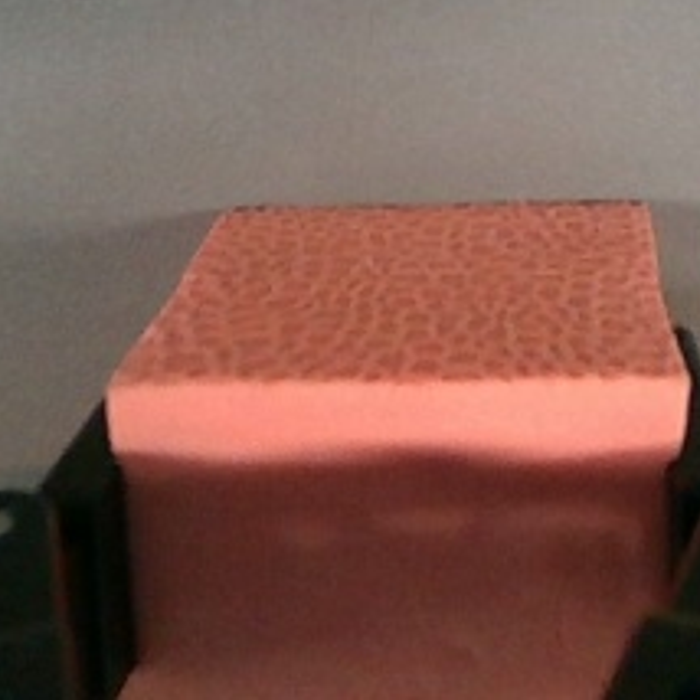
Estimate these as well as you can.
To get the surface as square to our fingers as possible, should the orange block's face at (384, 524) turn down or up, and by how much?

turn it 1 deg up

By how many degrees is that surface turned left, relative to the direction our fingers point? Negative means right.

0

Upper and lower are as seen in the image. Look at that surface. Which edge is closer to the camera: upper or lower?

upper

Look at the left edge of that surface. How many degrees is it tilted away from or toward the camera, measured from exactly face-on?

5 deg away

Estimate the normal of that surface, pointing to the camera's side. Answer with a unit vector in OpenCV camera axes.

[-0.10, 0.44, -0.89]

